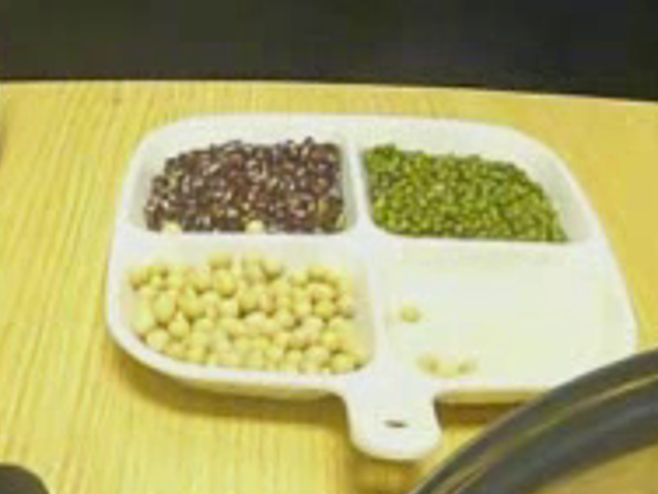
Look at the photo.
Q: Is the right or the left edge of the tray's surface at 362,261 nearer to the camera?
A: The left edge.
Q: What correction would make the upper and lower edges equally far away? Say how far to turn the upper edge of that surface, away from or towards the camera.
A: Turn it 55 degrees towards the camera.
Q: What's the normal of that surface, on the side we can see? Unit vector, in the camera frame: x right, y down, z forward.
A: (0.08, -0.82, -0.56)
